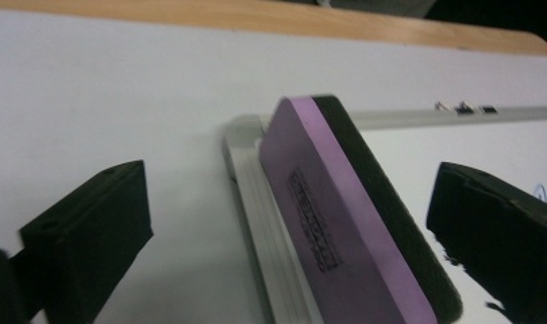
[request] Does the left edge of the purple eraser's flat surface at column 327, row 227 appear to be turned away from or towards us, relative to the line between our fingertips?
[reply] Away
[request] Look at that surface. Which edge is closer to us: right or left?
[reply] Right
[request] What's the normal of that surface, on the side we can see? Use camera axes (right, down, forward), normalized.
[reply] [-0.87, 0.11, -0.47]
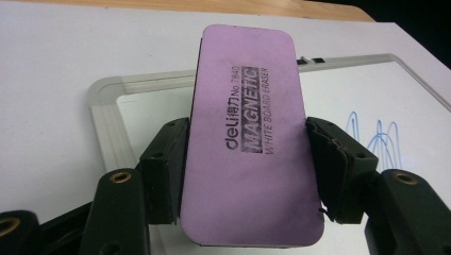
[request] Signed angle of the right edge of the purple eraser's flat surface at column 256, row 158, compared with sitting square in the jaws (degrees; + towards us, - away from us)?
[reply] -7
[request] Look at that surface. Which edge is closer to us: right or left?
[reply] Left
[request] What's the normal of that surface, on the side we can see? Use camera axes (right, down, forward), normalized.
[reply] [0.13, -0.39, -0.91]
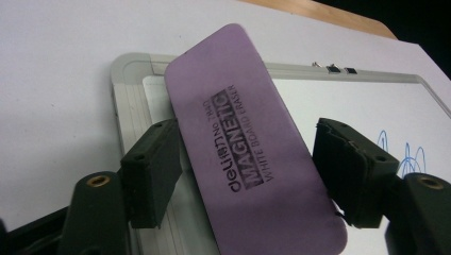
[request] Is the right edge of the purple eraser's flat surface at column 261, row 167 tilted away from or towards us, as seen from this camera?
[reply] Towards
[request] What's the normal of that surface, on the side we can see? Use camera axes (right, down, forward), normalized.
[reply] [-0.35, -0.18, -0.92]
